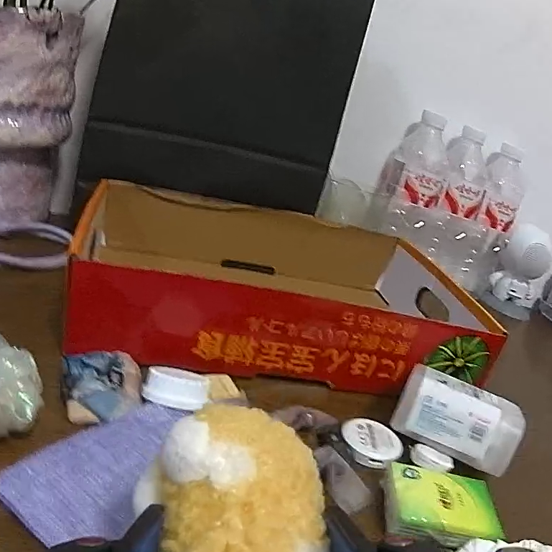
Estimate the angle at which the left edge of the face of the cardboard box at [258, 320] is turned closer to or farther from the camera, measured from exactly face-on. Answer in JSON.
{"direction": "closer", "degrees": 10}

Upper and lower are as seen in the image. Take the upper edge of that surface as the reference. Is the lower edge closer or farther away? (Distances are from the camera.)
Farther away.

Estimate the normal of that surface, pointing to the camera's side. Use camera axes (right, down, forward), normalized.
[0.18, 0.42, -0.89]

